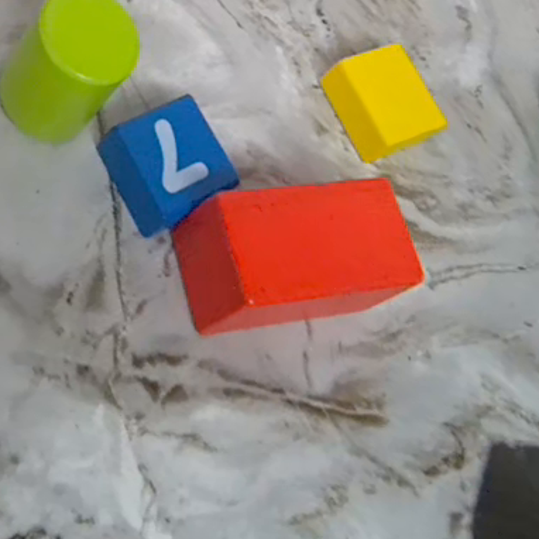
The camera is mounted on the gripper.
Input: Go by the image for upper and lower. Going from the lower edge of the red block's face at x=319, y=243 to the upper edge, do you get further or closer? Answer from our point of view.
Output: Further.
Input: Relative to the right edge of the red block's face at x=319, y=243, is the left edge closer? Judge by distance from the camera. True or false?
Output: True.
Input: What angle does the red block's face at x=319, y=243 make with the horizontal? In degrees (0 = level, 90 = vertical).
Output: 2°.
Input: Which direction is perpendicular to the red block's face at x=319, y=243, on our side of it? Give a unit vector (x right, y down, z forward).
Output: x=0.52, y=-0.28, z=-0.81
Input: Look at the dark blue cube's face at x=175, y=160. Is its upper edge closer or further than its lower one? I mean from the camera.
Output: Further.
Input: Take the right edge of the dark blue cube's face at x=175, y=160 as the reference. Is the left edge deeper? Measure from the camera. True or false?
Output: False.
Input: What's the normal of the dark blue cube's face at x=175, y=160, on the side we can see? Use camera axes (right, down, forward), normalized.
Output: x=0.50, y=-0.32, z=-0.81
